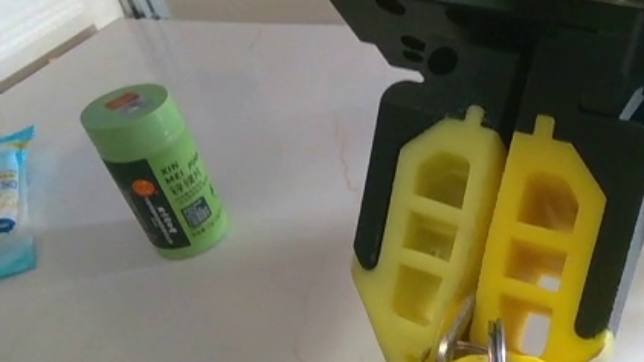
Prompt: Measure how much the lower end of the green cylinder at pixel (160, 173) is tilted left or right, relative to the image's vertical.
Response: 28 degrees right

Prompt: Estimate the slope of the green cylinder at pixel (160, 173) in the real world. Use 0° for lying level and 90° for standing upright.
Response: 87 degrees

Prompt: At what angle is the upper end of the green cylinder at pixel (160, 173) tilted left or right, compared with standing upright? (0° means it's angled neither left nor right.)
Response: 1 degree left

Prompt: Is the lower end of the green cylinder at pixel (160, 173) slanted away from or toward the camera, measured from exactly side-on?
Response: away from the camera

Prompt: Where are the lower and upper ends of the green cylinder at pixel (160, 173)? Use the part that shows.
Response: (203, 251) and (116, 90)

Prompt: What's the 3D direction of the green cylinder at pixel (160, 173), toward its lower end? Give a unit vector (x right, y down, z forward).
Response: [0.26, 0.79, 0.56]

